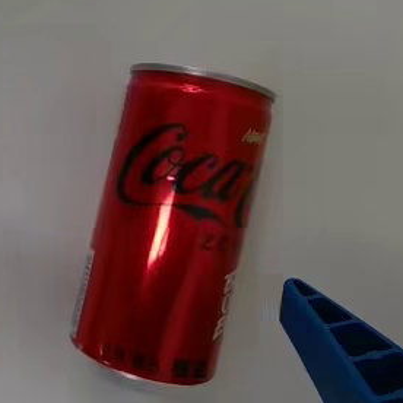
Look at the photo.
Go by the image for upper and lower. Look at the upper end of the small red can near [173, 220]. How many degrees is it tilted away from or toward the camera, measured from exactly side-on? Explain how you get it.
Ends: upper [200, 69]; lower [143, 379]
Axis, lower to upper (right, down, forward): (0.19, -0.98, -0.05)
Result: 5 degrees toward
